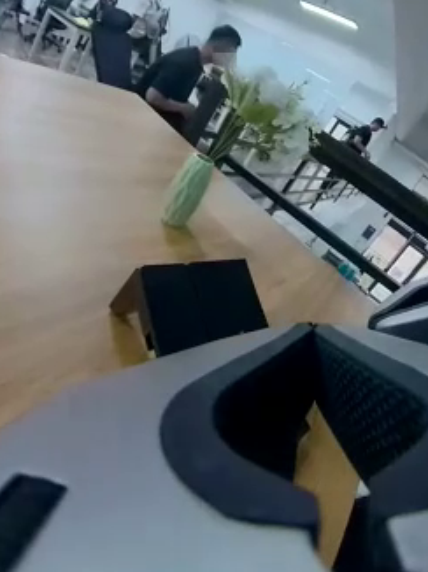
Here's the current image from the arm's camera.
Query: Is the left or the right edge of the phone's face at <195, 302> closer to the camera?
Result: left
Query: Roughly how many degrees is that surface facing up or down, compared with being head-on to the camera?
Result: up by 19°
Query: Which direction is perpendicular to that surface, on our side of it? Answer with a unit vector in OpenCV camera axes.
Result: (0.56, -0.33, -0.76)
